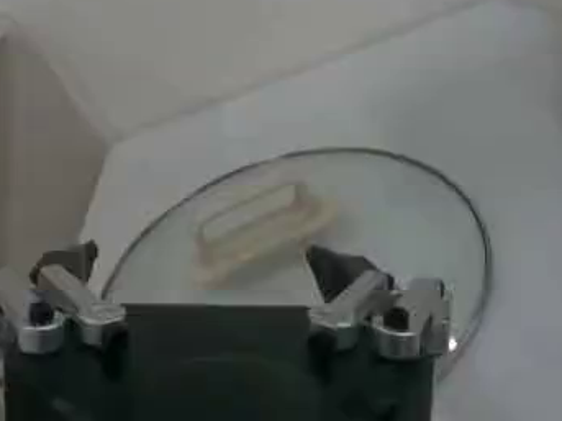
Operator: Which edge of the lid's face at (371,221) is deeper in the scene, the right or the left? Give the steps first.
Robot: Normal (right, down, forward): x=-0.27, y=-0.77, z=-0.58
Result: the left edge
